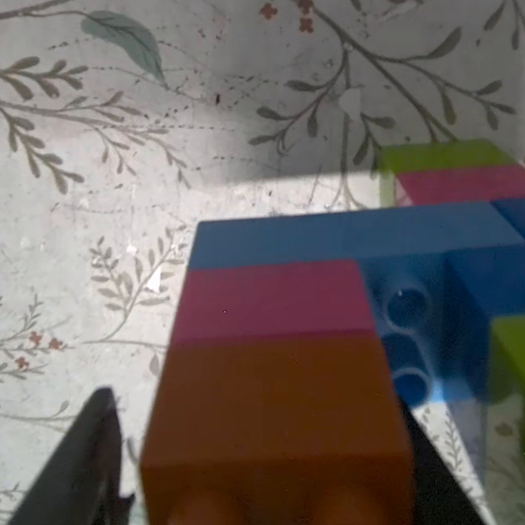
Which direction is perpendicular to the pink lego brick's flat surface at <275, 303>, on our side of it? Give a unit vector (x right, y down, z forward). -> [-0.06, -0.85, -0.52]
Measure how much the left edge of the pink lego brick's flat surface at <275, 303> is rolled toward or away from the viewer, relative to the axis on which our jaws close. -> away by 3 degrees
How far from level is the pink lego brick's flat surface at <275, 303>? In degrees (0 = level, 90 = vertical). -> 87 degrees
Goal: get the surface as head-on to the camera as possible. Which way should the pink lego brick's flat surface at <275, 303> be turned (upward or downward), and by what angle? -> turn it down by 54 degrees
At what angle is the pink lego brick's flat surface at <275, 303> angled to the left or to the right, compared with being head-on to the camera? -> left by 5 degrees
